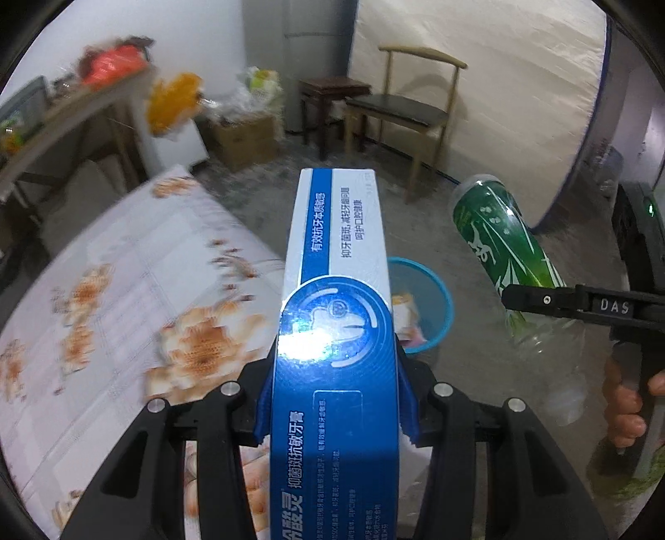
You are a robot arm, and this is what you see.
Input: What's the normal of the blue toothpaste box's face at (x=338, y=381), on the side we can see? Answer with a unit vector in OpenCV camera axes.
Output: [-0.01, -0.60, -0.80]
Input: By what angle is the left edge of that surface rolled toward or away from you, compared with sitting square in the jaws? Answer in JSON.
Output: {"direction": "away", "degrees": 2}
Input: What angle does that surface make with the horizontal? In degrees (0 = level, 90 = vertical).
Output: 3 degrees
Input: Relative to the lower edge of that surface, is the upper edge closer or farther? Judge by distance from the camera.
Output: Farther
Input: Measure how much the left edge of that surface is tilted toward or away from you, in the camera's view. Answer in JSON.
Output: {"direction": "none", "degrees": 0}
